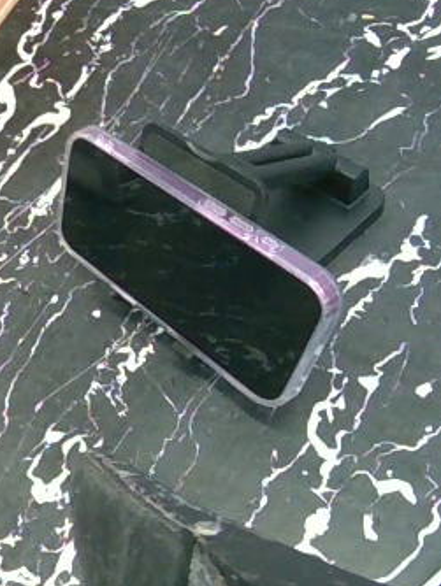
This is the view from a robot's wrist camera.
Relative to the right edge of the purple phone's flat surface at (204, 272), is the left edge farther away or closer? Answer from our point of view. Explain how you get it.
Normal (right, down, forward): x=-0.65, y=0.40, z=-0.65
Result: Farther away.
